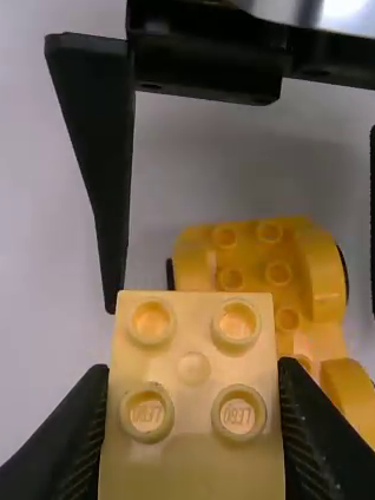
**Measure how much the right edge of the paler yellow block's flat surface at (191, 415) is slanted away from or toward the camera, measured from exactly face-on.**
Toward by 1°

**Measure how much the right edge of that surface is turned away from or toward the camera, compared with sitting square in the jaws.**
0°

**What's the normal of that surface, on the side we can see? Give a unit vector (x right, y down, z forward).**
[-0.02, -0.42, -0.91]

